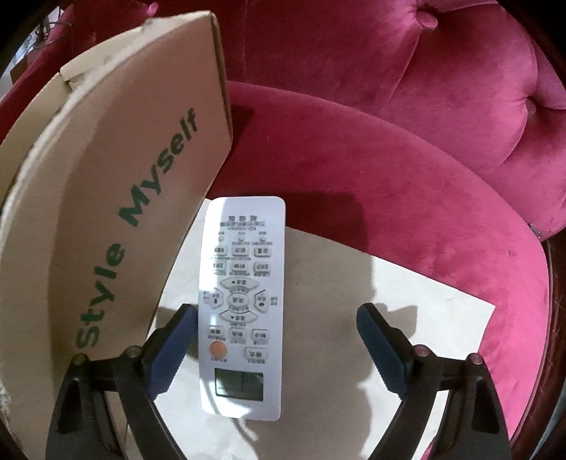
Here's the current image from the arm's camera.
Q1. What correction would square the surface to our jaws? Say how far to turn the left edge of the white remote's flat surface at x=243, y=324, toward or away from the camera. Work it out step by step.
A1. Normal (right, down, forward): (-0.02, -0.28, -0.96)
Line between the fingertips: (1.00, 0.00, 0.02)
Result: Turn it 2 degrees toward the camera

